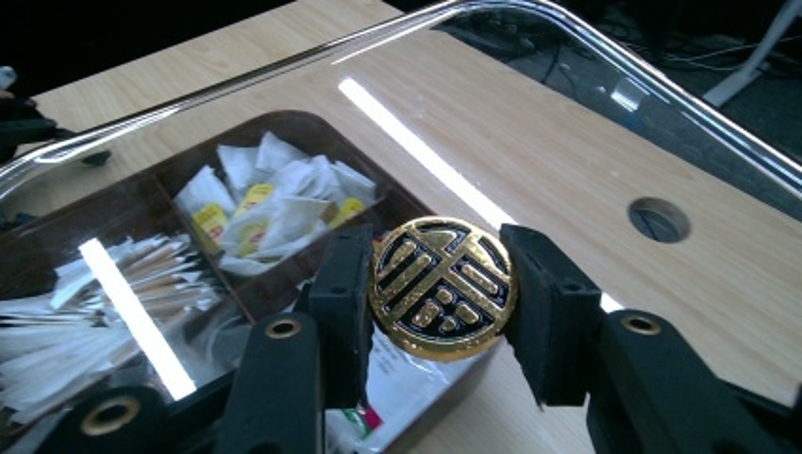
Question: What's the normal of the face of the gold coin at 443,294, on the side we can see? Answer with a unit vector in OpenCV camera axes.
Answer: (-0.10, -0.52, -0.85)

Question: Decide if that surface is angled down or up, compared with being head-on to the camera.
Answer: Up.

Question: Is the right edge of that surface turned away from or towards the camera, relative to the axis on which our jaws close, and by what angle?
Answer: 6 degrees towards.

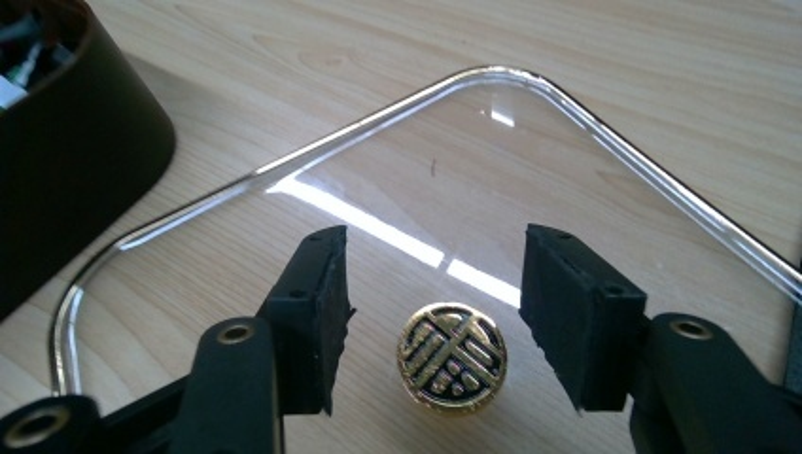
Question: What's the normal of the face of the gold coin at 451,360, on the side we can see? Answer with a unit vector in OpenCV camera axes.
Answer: (-0.08, -0.42, -0.90)

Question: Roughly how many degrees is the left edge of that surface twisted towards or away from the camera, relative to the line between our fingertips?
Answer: 5 degrees away.

